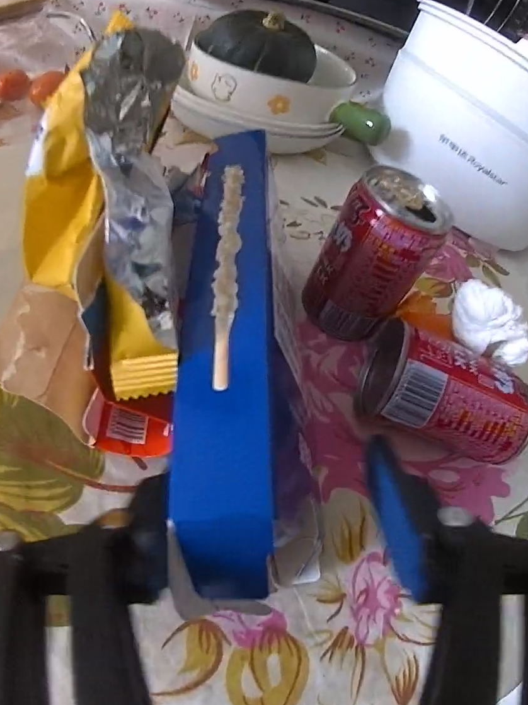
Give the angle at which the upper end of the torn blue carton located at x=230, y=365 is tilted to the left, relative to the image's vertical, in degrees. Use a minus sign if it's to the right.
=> 0
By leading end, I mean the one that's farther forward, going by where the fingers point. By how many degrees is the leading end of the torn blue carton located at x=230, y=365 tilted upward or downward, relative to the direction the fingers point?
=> 44 degrees up
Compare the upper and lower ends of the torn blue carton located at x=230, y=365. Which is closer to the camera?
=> lower
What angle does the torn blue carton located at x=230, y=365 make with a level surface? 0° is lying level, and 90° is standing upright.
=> 1 degree
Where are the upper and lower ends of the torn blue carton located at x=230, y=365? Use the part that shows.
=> x=236, y=130 and x=239, y=598
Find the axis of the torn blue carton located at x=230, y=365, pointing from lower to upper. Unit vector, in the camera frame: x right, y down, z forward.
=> [-0.05, -0.87, 0.49]
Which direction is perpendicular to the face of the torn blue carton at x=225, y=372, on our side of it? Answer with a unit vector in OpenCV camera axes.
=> [-0.06, -0.51, -0.86]
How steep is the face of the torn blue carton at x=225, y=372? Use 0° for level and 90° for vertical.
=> 17 degrees
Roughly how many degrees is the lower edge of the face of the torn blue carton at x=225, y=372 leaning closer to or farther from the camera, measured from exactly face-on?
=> 28 degrees closer
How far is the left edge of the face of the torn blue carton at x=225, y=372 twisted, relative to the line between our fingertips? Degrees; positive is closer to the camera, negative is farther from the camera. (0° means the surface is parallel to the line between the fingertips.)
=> -2
